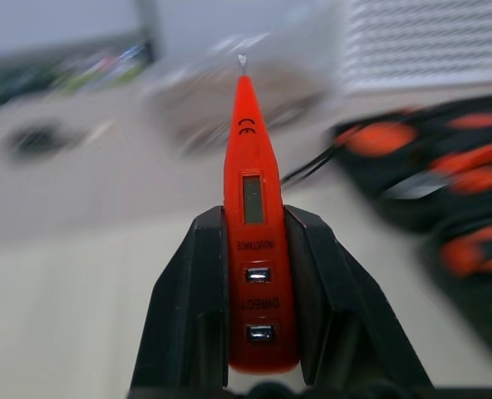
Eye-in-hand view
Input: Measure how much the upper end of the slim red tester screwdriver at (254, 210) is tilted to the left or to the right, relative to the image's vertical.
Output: 5° left
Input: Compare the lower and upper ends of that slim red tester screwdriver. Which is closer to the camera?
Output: lower
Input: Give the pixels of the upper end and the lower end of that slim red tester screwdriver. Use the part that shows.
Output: (241, 54) and (266, 372)
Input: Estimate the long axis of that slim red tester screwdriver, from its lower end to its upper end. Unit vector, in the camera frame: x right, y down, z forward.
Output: [-0.06, -0.85, 0.53]
